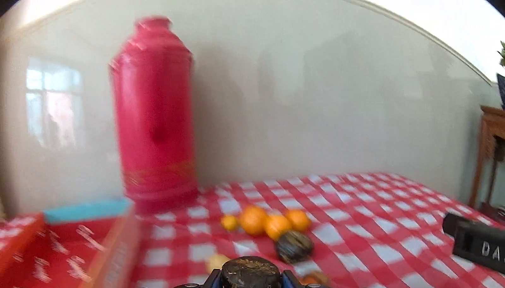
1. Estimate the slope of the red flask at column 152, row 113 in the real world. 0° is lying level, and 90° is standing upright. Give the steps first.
Ends: upper column 153, row 16; lower column 163, row 211
Axis, lower to upper (right, down, forward): [0.00, -0.99, -0.14]
Up: [-0.02, -0.99, -0.13]
Result: 89 degrees
